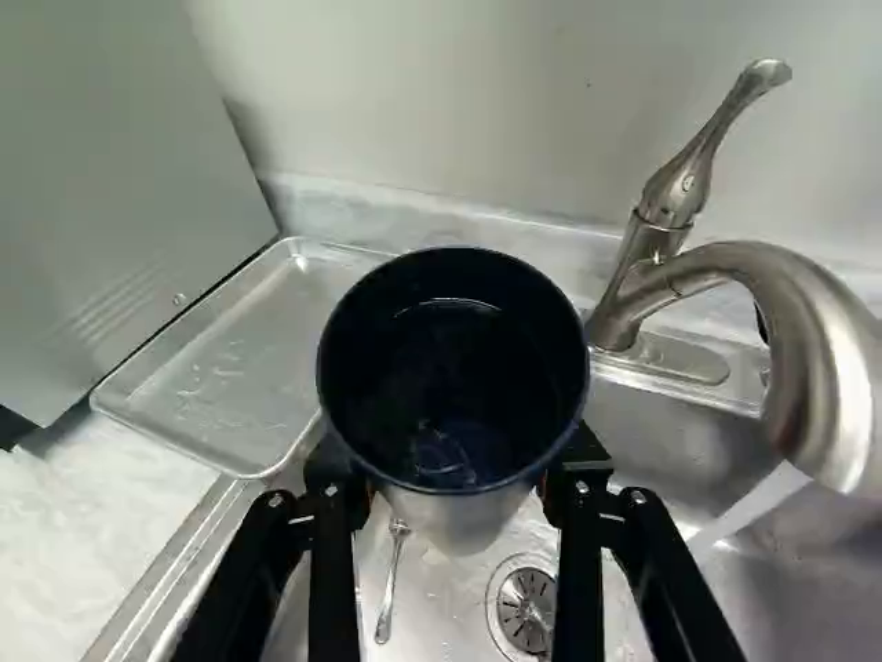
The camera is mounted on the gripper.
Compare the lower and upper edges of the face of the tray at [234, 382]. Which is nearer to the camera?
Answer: the lower edge
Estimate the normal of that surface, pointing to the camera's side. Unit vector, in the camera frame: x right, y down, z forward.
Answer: [-0.03, -0.70, -0.71]
